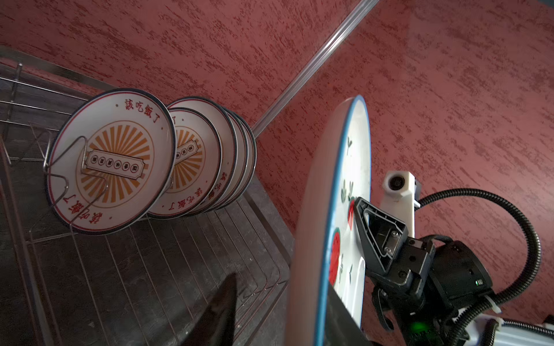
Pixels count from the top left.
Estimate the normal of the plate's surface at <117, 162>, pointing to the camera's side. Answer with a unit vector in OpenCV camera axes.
[-0.11, -0.23, -0.97]
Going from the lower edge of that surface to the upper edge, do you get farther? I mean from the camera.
Yes.
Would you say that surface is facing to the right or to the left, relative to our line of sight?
Left.
